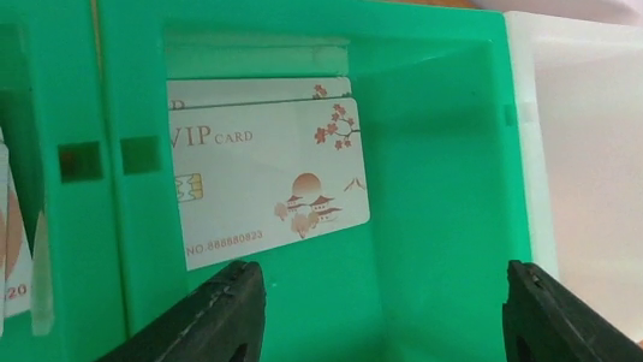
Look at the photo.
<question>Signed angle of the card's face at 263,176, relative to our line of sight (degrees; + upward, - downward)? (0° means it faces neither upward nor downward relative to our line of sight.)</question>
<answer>-1</answer>
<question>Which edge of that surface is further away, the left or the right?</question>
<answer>Right.</answer>
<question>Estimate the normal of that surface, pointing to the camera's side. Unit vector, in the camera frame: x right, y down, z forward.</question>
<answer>x=0.48, y=0.02, z=-0.88</answer>
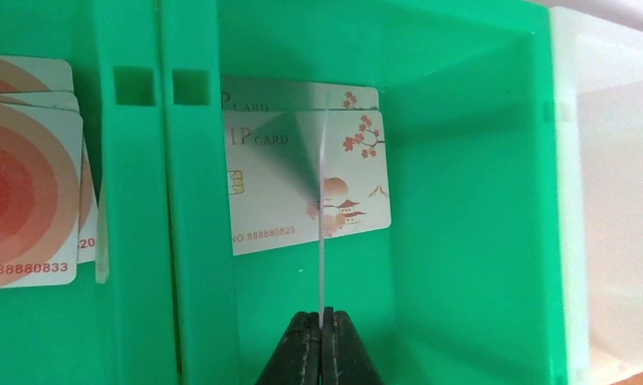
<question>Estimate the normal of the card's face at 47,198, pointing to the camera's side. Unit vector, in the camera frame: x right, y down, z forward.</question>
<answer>x=0.46, y=-0.01, z=-0.89</answer>
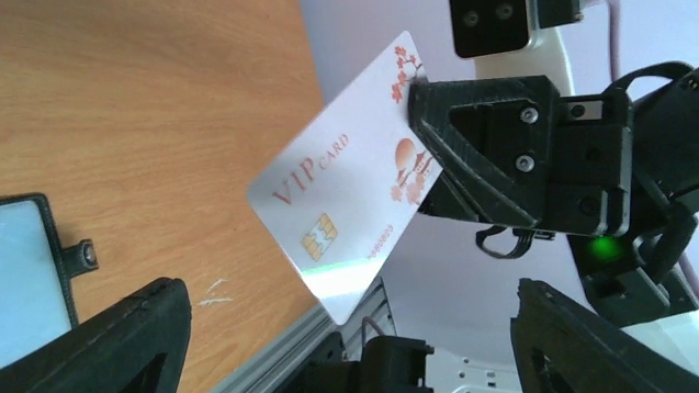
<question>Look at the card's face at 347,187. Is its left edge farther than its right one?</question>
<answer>No.</answer>
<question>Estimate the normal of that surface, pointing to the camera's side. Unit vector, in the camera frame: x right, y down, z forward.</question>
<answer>x=0.75, y=0.01, z=-0.66</answer>
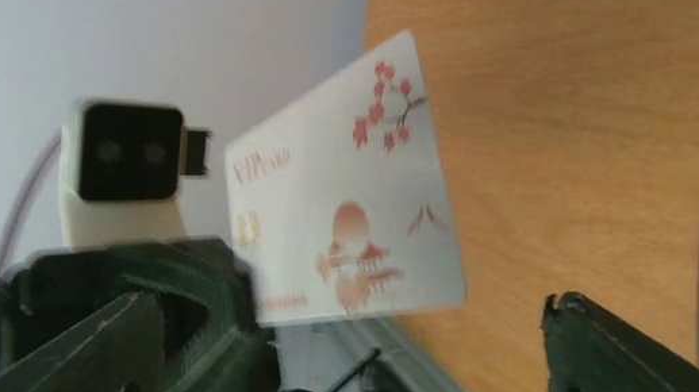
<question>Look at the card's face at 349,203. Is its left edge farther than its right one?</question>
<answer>Yes.</answer>
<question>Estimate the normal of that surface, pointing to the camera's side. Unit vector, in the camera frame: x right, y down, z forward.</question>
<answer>x=-0.77, y=0.04, z=-0.64</answer>
